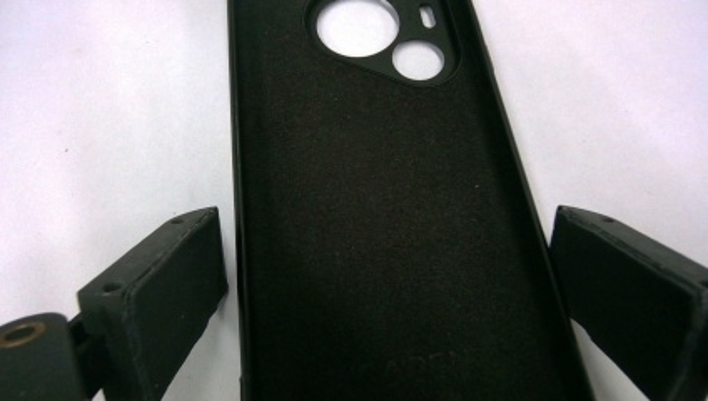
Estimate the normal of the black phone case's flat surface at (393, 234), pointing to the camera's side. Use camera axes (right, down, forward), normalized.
x=0.02, y=-0.31, z=-0.95

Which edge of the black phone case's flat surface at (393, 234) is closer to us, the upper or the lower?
the lower edge

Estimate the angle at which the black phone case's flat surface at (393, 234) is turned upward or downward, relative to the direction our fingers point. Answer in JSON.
{"direction": "up", "degrees": 36}

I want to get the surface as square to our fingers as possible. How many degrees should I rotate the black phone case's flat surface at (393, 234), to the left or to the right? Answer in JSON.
{"turn": "none", "degrees": 0}

